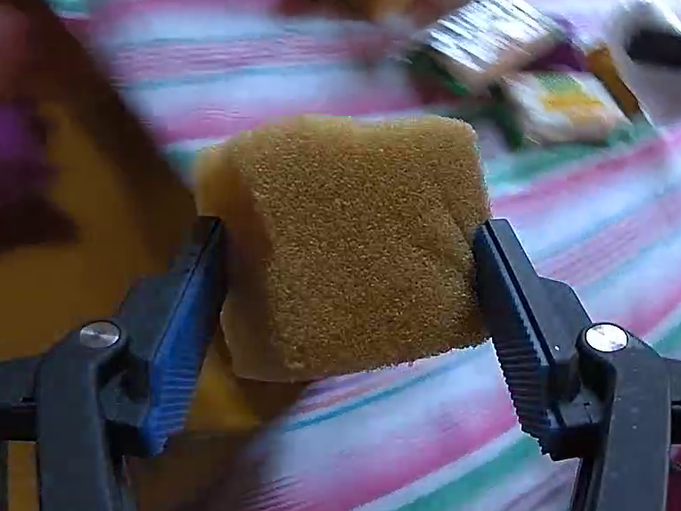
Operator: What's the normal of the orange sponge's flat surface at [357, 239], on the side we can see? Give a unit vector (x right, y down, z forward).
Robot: [0.18, -0.04, -0.98]
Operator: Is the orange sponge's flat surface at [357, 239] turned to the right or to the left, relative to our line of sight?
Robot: Right.
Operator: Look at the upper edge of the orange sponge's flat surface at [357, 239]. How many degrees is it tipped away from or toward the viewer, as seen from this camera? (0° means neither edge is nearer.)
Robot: Away by 4 degrees.
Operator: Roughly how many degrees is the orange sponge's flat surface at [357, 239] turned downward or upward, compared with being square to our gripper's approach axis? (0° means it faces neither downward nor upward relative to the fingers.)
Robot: Up by 35 degrees.
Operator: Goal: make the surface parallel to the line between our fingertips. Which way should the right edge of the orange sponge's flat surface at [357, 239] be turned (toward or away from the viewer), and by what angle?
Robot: Turn it toward the viewer by 10 degrees.
